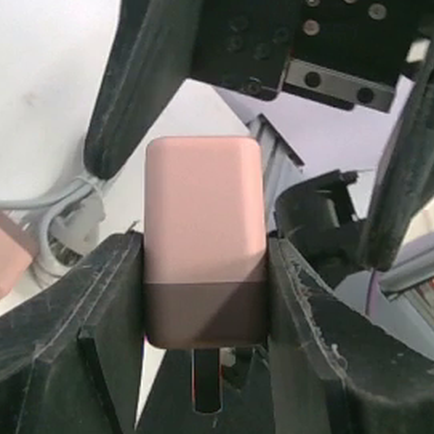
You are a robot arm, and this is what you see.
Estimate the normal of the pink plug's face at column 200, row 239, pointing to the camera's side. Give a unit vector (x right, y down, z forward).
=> [0.06, -0.13, -0.99]
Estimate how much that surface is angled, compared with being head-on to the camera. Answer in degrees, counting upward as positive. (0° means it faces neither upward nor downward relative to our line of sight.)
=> 5
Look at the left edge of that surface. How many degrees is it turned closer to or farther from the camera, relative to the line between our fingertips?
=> Closer by 5°.
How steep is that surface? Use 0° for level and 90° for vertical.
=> 53°.
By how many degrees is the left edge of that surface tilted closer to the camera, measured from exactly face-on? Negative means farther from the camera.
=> 2
